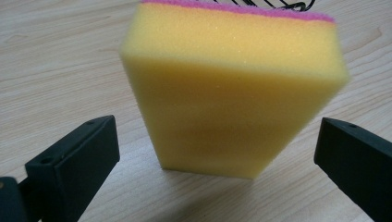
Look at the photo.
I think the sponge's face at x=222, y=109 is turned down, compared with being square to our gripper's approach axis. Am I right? Yes
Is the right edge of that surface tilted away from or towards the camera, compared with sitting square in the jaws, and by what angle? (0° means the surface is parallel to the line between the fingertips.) 6° towards the camera
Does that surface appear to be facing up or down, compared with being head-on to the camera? Down
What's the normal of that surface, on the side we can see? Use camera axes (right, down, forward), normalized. [-0.11, 0.83, -0.55]
